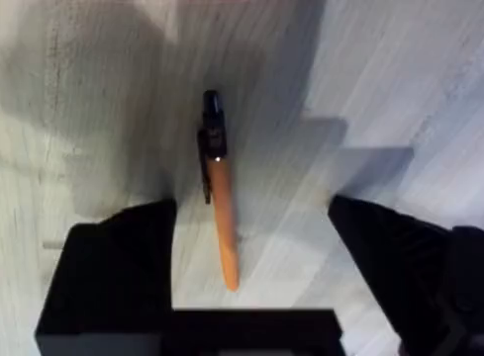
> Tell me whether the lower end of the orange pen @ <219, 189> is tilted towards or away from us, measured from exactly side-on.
Away from us
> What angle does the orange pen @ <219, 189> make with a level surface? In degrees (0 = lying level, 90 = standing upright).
0°
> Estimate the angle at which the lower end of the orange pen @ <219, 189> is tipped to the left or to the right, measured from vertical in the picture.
To the right by 8°
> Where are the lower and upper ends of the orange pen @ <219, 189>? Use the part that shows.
<233, 290> and <206, 91>
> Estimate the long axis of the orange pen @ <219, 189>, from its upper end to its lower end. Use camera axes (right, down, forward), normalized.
[0.06, 0.77, 0.63]
